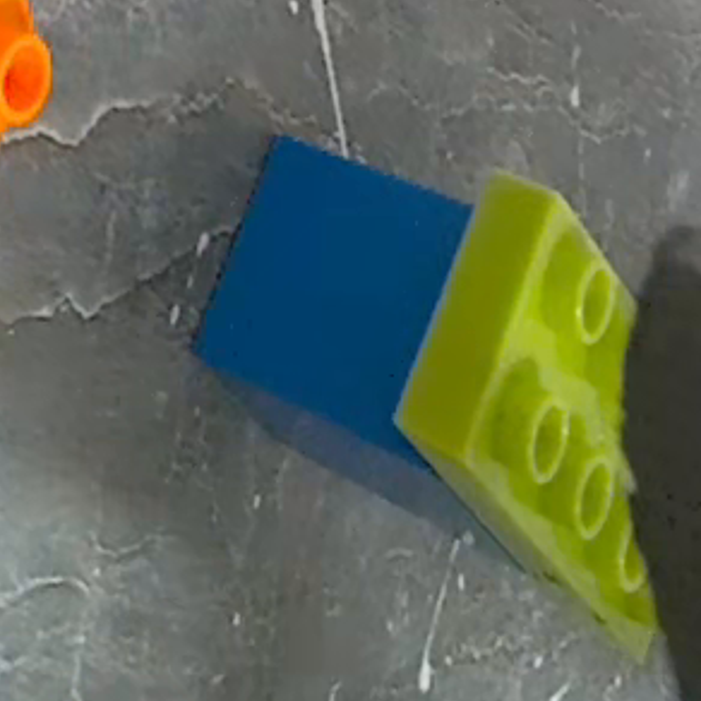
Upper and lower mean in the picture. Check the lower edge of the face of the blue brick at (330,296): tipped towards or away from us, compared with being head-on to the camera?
Towards
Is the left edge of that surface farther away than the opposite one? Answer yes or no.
Yes
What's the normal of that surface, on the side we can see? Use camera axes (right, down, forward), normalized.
[-0.38, -0.27, -0.89]
